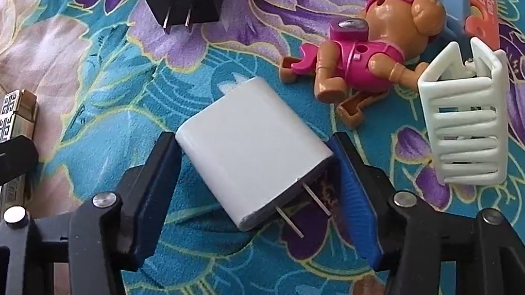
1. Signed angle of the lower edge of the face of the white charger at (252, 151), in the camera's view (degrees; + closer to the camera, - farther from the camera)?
21
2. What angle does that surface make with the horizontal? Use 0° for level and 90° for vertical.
1 deg
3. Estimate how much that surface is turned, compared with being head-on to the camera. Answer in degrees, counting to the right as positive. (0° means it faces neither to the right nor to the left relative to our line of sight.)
-5
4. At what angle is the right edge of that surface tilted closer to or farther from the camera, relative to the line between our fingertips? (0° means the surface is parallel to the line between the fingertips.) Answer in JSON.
{"direction": "closer", "degrees": 5}
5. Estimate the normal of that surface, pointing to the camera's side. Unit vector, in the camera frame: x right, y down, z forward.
(-0.06, -0.36, -0.93)
